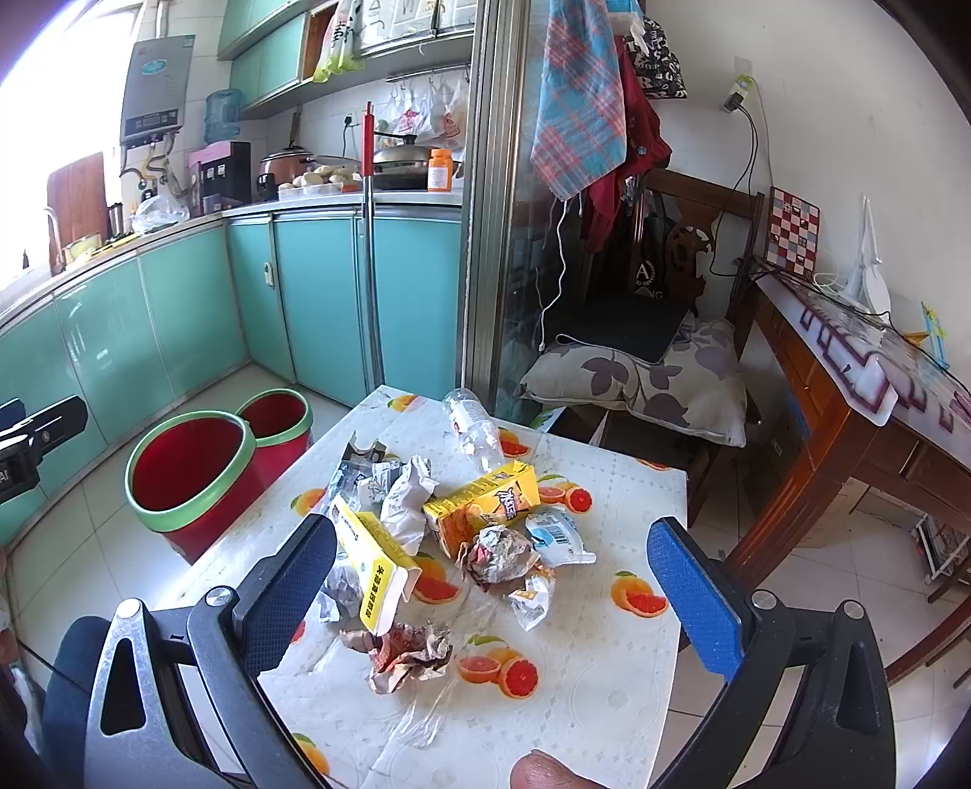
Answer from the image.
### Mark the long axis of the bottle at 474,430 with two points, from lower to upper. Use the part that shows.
494,470 and 454,389

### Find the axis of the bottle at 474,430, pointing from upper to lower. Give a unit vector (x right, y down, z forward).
[0.40, 0.71, -0.59]

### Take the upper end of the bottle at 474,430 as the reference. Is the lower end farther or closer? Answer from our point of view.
closer

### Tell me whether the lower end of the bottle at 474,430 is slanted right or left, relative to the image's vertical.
right

